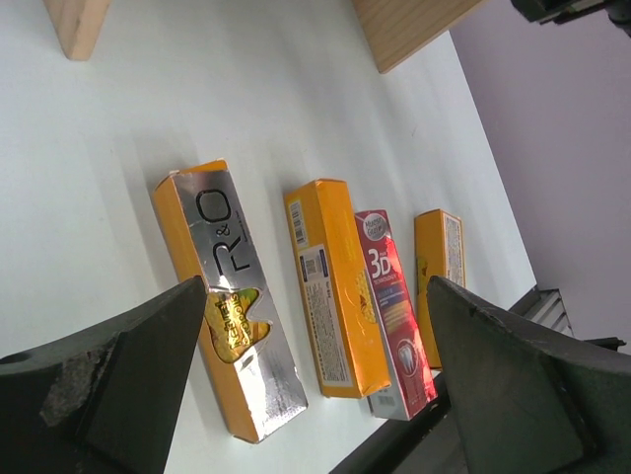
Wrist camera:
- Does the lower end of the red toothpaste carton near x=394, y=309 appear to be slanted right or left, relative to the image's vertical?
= right
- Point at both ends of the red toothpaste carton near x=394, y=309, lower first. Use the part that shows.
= x=421, y=418 and x=370, y=210
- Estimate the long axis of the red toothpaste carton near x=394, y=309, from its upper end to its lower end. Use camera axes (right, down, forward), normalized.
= x=0.22, y=0.96, z=-0.16
